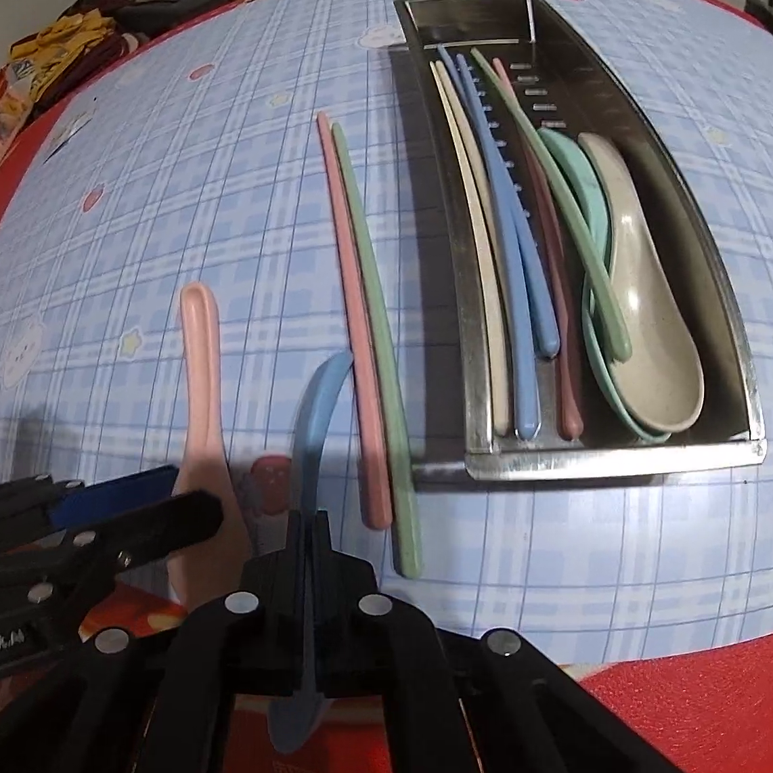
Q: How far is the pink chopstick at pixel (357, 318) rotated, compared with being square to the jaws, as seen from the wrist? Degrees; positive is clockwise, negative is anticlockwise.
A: -5
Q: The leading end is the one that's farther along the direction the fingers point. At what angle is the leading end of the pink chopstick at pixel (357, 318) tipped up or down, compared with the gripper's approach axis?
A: 60° up
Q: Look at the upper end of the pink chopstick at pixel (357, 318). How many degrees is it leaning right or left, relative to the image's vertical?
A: 8° left
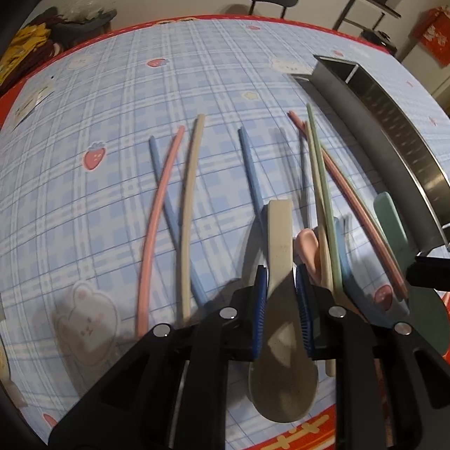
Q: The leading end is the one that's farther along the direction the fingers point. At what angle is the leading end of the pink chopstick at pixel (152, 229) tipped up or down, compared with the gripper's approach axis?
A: 53° up
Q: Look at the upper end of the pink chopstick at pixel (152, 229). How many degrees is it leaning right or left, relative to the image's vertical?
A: 11° right
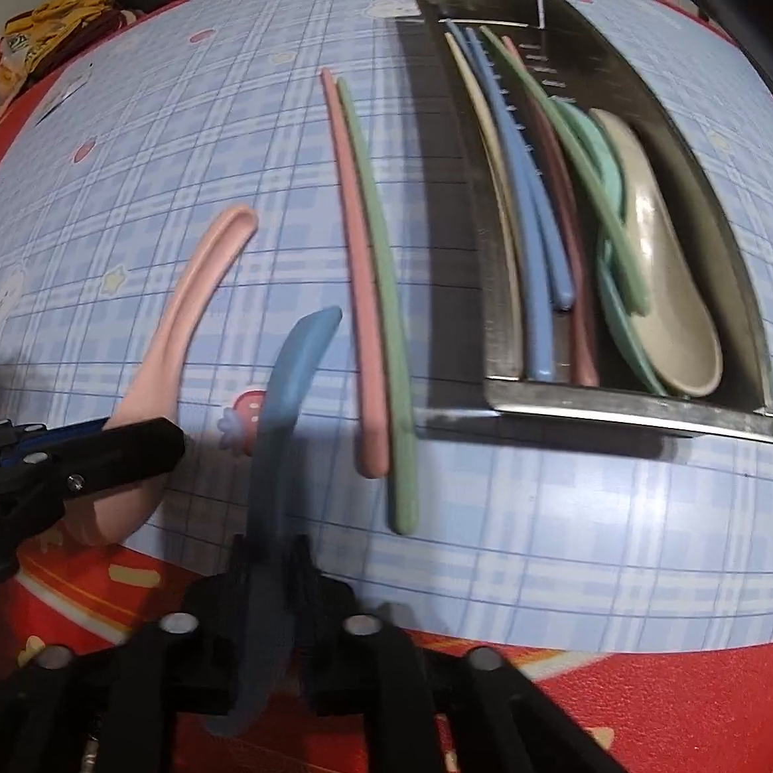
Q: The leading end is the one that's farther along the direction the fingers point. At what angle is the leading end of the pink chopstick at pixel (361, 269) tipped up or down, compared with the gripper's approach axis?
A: 66° up
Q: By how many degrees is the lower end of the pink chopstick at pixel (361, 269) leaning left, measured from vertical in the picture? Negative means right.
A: -7
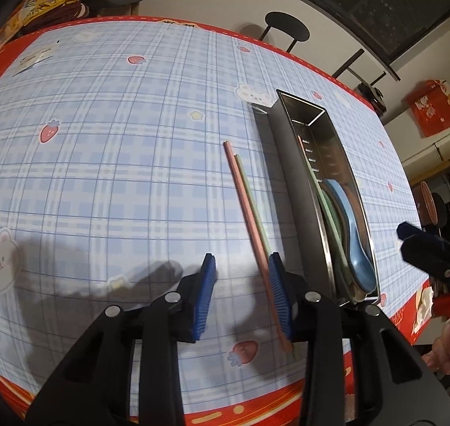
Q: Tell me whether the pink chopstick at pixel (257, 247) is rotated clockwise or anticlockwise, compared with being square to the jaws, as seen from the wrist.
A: Anticlockwise
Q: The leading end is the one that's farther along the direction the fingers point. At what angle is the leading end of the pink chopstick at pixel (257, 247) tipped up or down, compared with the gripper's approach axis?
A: 62° up
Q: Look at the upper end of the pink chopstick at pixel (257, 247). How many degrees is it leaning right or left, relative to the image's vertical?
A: 15° left
